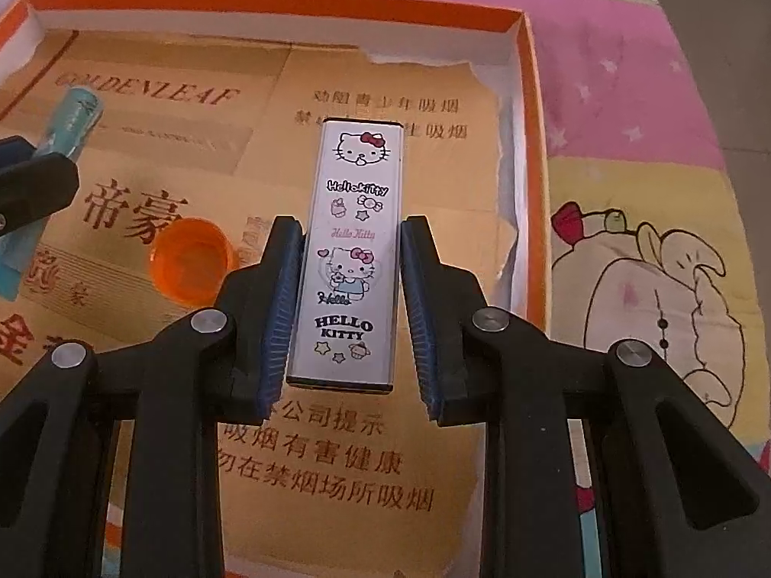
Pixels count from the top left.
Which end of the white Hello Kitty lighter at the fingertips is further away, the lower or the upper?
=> the upper end
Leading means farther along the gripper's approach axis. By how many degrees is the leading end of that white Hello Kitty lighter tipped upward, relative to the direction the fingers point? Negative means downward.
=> 36
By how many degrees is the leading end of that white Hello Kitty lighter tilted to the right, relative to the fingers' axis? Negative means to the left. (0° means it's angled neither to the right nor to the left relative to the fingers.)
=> 5
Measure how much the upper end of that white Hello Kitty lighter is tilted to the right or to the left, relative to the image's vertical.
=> to the right by 4°
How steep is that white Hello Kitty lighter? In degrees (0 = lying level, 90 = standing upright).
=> 2°
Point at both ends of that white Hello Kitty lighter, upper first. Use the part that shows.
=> (361, 119) and (341, 392)
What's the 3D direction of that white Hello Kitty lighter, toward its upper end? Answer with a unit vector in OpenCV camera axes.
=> x=0.03, y=-0.95, z=0.30
